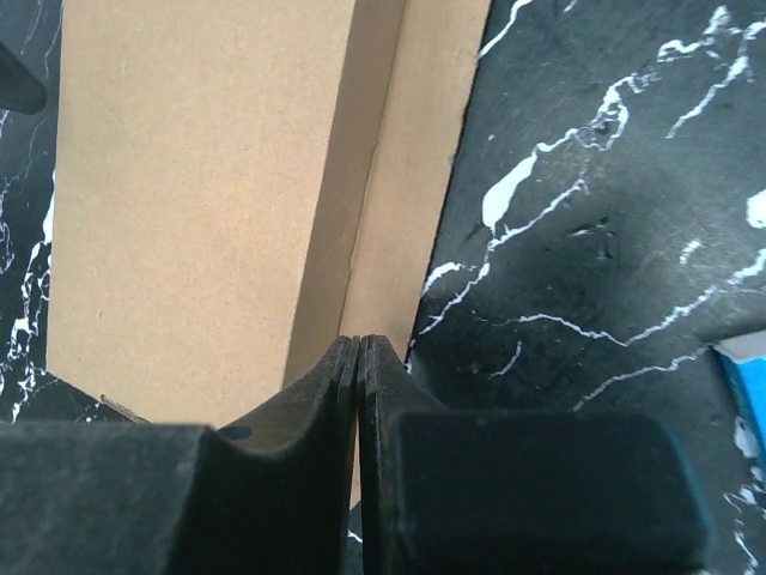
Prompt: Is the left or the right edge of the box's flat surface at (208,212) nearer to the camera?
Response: Right

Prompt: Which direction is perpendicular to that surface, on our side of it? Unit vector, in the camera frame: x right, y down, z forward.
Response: (-0.41, 0.13, -0.90)

